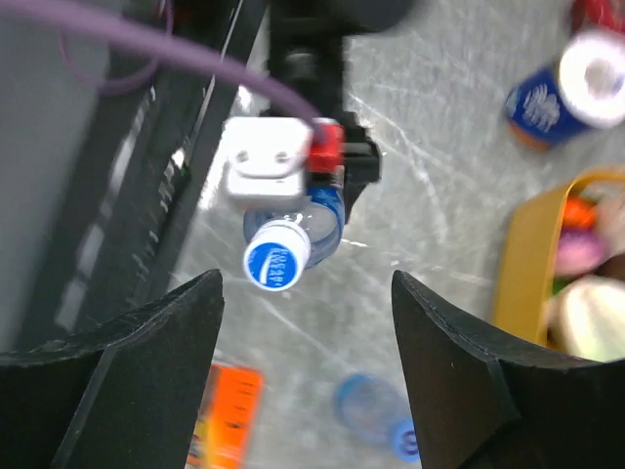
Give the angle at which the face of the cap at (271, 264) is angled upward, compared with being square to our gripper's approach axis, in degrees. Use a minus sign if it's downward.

38

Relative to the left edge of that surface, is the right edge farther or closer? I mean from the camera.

Closer.

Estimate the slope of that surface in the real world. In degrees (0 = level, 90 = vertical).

21°.

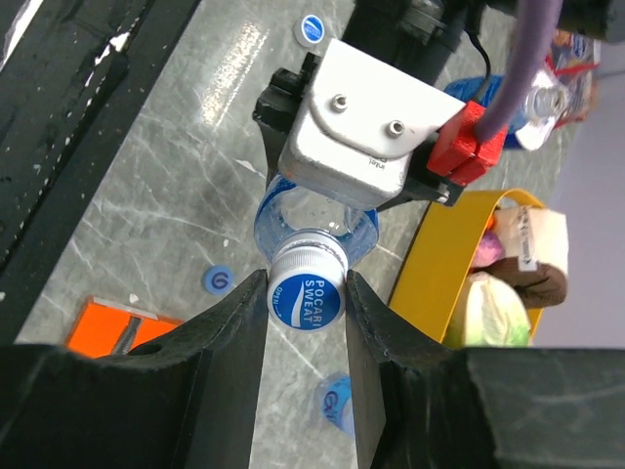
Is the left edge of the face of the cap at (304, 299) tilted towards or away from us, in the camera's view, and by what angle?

Away from us by 1°.

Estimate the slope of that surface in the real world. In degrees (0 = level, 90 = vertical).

32°.

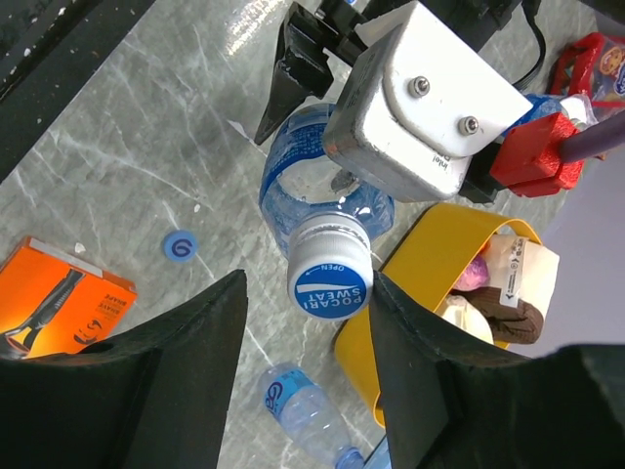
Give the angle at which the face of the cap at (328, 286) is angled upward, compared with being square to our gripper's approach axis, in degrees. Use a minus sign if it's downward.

21

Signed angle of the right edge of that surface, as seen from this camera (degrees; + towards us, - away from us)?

-2

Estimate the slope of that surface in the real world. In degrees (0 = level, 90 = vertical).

30°.

